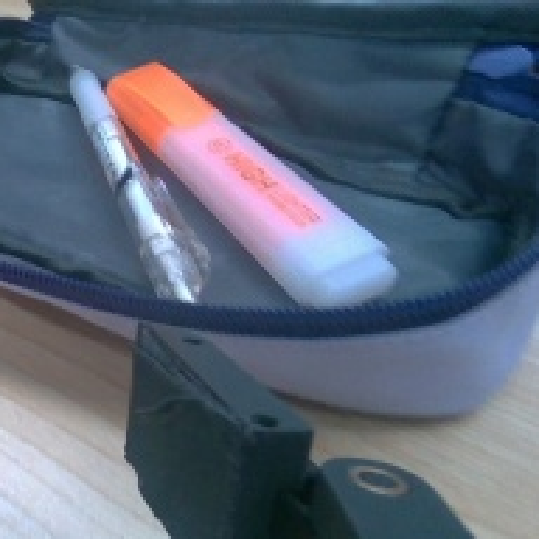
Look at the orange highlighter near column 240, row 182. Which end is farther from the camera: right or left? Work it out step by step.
Ends: right column 372, row 301; left column 118, row 73
Axis, left to right (right, down, forward): x=0.58, y=0.65, z=-0.49
Result: left
